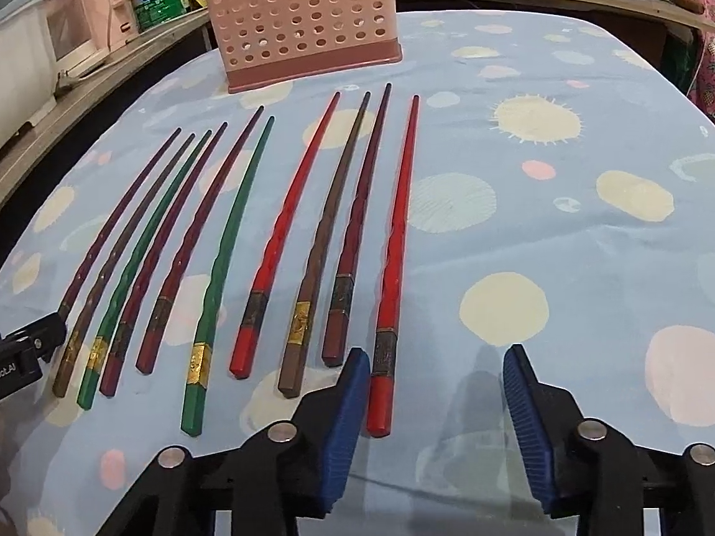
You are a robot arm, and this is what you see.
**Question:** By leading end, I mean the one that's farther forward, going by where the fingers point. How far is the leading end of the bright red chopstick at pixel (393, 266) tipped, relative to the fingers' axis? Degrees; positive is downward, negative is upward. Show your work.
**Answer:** Ends: upper (415, 95); lower (378, 438)
Axis, lower to upper (right, down, forward): (0.14, -0.77, 0.62)
Fingers: (0.20, -0.27, 0.94)
Result: -35

